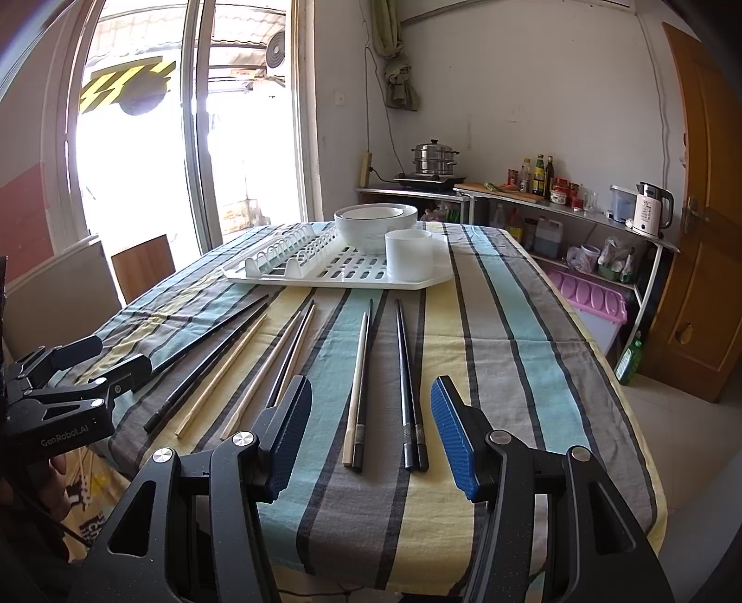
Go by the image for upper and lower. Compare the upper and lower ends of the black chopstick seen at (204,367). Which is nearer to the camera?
lower

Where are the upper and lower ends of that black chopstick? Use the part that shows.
(267,303) and (147,433)

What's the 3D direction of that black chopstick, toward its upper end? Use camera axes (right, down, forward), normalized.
(0.21, -0.46, 0.86)

